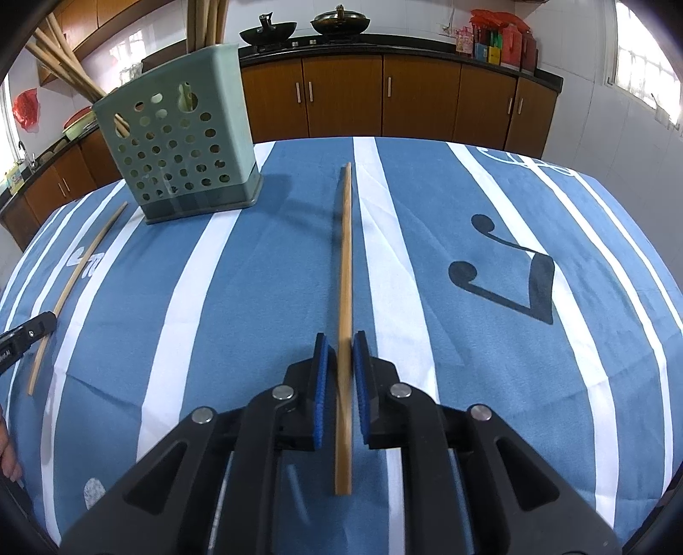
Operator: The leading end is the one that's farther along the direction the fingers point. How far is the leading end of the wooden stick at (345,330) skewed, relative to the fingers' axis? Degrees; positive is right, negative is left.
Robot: 2
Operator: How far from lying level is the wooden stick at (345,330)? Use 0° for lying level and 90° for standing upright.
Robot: 1 degree
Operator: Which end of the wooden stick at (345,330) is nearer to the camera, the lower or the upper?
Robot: Lower
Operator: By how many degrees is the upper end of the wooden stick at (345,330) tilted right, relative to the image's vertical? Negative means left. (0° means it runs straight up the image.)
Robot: 1
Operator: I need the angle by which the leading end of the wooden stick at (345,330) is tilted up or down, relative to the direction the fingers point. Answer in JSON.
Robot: {"direction": "up", "degrees": 35}
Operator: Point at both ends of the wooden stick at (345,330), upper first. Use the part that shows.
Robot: (347,162) and (341,495)
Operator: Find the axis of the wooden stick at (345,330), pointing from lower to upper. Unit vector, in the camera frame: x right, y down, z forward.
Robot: [0.02, -0.76, 0.65]
